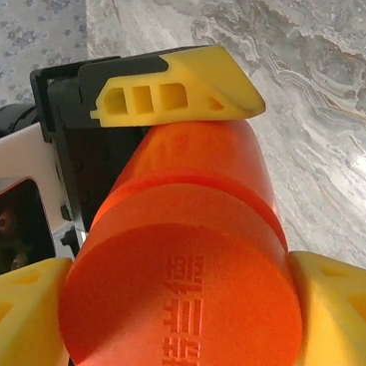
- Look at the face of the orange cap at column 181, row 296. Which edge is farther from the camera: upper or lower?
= Lower.
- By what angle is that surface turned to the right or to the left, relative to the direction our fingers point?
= 5 degrees left.
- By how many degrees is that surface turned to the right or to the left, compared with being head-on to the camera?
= 6 degrees left.
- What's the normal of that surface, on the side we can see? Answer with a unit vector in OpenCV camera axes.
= (-0.07, 0.36, -0.93)
